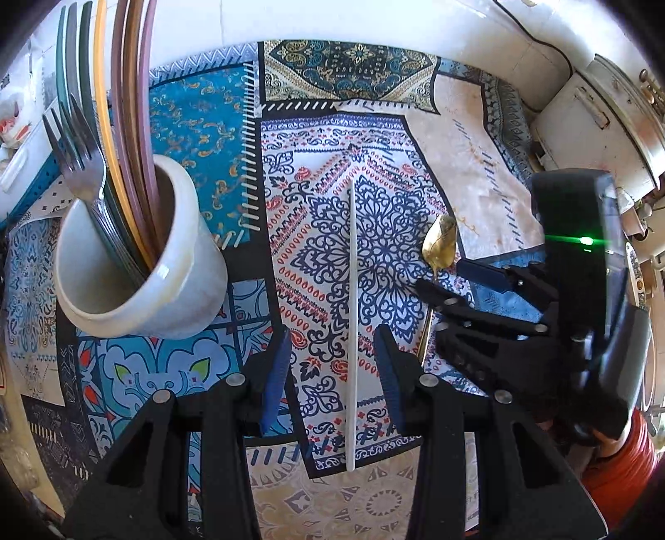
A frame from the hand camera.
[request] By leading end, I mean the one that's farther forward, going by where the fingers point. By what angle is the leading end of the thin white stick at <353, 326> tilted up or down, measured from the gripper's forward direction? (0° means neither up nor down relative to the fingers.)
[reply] 55° up
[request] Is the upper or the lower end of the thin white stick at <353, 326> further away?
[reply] the upper end
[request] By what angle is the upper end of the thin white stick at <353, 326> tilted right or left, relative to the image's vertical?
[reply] 1° right
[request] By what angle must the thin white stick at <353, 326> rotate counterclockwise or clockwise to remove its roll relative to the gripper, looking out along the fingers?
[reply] turn it 1° counterclockwise
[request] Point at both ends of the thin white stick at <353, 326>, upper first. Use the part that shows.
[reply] <352, 179> and <349, 471>
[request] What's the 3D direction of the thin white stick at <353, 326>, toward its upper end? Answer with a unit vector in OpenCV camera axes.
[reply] (0.02, -0.95, 0.32)
